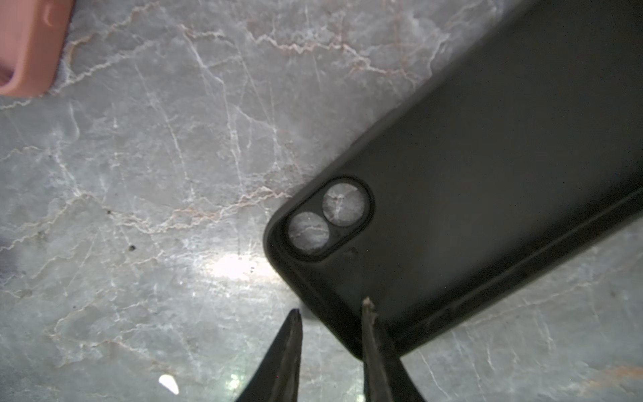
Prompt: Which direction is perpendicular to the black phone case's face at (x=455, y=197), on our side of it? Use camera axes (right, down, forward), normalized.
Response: x=-0.13, y=0.25, z=-0.96

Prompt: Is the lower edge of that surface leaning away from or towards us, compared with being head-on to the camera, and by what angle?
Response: away by 15 degrees

